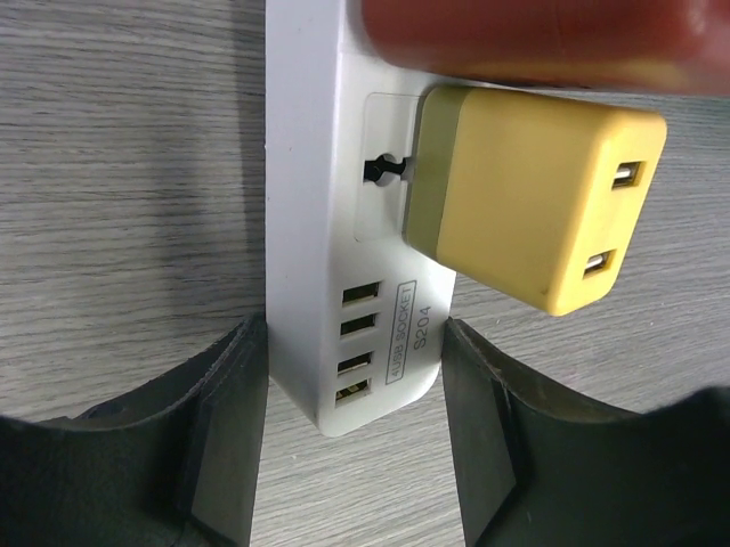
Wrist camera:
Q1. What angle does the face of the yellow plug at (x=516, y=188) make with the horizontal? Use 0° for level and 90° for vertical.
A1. 73°.

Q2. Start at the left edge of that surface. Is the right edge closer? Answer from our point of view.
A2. Yep.

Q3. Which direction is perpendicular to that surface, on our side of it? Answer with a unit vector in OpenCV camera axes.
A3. [-0.74, 0.19, -0.64]

